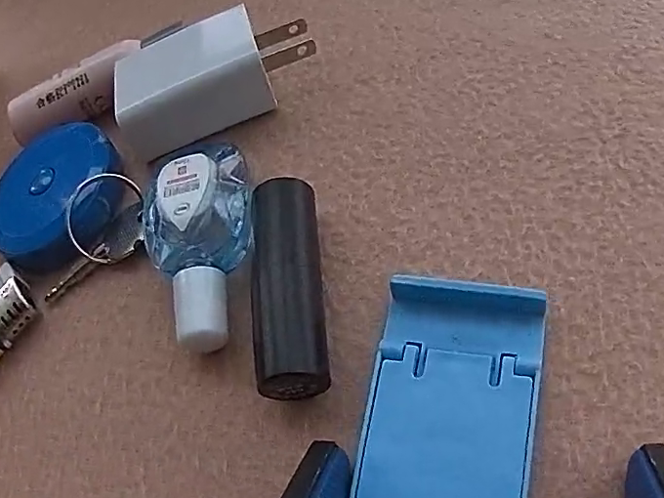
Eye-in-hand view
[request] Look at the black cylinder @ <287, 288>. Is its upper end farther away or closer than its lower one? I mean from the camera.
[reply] Farther away.
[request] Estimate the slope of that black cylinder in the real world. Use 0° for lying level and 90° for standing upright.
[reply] 0 degrees.
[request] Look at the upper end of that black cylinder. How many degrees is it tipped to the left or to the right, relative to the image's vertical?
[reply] To the left by 2 degrees.
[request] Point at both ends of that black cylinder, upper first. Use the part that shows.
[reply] <285, 177> and <294, 399>
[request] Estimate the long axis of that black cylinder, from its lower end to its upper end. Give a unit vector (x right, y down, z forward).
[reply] (-0.06, -0.84, 0.54)
